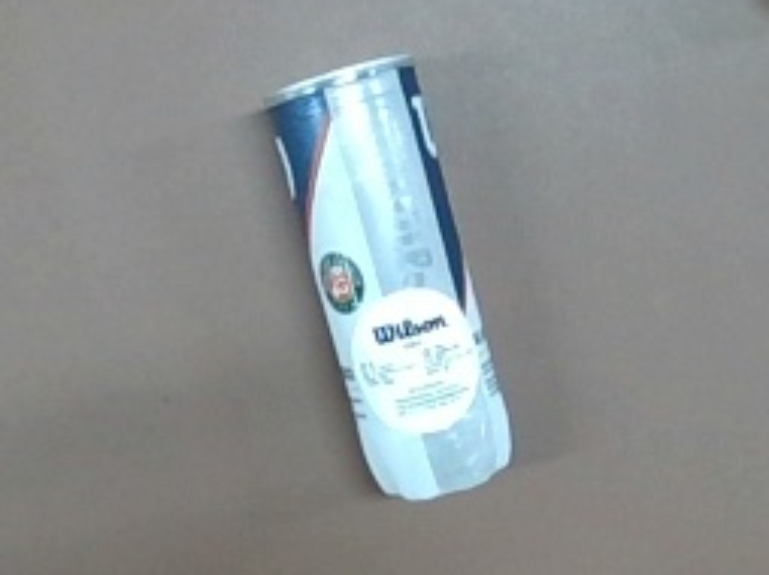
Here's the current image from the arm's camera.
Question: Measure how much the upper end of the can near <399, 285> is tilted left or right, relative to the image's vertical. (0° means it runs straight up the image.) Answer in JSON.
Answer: {"direction": "left", "degrees": 16}

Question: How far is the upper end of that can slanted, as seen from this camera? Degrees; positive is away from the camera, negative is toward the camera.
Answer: -6

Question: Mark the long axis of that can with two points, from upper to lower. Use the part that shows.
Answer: <337, 70> and <457, 491>

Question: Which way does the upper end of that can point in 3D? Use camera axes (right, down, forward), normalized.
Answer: (-0.28, -0.96, -0.10)

